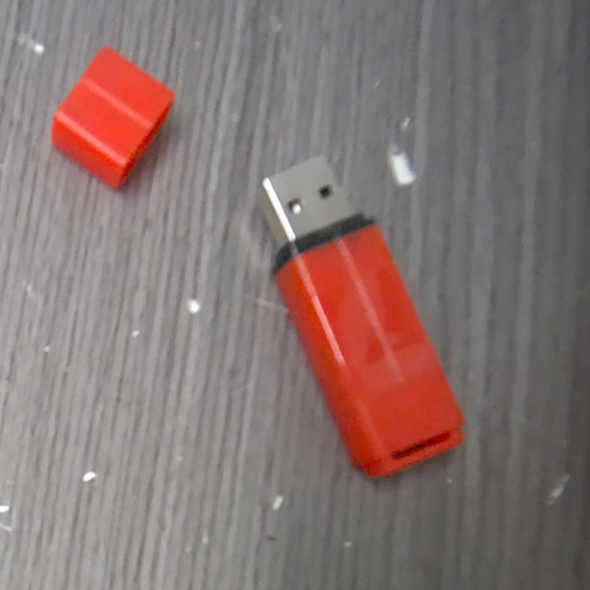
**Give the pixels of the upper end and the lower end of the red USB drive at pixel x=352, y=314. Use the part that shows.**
x=284, y=167 and x=421, y=463

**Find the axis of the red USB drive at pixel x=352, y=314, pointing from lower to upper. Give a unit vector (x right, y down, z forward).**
(-0.44, -0.88, 0.21)

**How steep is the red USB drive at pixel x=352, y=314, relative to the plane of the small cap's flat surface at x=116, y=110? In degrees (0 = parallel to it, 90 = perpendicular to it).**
1 degree

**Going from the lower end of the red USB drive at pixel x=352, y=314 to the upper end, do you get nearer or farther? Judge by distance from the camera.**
farther

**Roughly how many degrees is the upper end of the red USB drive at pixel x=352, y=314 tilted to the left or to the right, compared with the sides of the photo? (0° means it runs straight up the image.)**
25 degrees left

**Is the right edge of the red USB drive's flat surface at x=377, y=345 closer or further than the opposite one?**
further

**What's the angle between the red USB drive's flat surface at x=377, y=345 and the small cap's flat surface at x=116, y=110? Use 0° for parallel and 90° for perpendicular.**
2 degrees

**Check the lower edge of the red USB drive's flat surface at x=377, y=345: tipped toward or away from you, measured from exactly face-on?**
toward

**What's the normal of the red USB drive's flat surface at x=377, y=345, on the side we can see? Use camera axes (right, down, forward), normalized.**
(0.43, -0.37, -0.82)

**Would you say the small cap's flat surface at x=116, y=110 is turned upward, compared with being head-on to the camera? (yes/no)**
yes

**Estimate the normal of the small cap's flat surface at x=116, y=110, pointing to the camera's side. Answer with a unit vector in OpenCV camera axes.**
(0.40, -0.38, -0.84)

